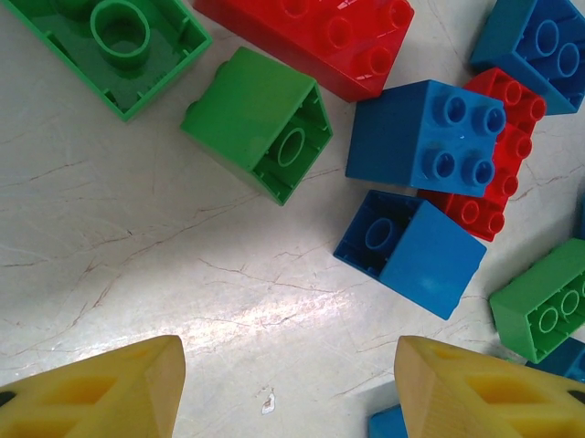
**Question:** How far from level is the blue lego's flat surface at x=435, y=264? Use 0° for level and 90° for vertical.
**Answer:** 0 degrees

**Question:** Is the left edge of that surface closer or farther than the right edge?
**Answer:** closer

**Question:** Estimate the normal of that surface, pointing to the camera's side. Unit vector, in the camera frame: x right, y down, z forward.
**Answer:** (0.38, 0.18, -0.91)

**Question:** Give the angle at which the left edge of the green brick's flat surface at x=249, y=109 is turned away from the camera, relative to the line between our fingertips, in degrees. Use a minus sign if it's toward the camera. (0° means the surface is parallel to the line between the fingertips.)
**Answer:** 17

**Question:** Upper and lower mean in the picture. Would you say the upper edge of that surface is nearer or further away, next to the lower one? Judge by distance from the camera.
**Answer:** further away

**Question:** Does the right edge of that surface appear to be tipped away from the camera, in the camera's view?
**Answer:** no

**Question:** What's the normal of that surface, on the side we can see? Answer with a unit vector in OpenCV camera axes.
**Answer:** (-0.29, -0.24, -0.93)

